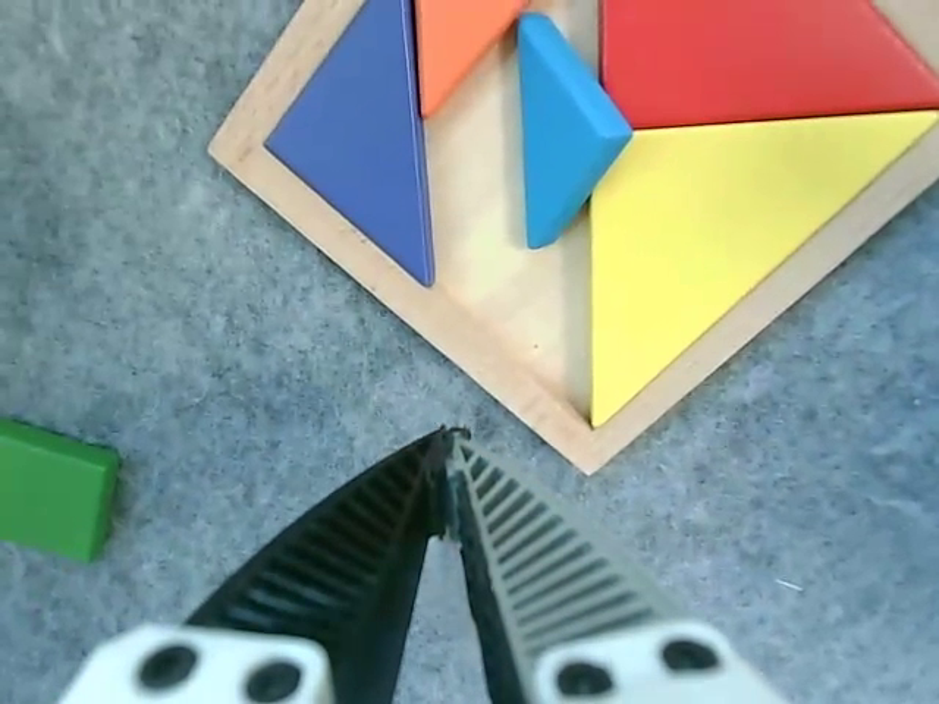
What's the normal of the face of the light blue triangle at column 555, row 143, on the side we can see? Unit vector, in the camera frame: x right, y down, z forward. (-0.81, 0.27, -0.53)
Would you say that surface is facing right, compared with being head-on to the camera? no
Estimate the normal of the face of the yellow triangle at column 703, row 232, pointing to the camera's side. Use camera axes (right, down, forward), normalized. (-0.10, 0.36, -0.93)
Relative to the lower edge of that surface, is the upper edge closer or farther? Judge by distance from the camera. closer
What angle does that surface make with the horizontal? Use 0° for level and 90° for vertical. 1 degree
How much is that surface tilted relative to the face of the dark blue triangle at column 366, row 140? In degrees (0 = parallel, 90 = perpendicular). 2 degrees
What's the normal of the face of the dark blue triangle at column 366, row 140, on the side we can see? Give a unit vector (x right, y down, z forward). (-0.13, 0.35, -0.93)
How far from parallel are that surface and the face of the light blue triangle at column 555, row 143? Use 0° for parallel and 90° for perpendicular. 46 degrees
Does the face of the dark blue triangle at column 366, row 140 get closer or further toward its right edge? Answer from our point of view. closer
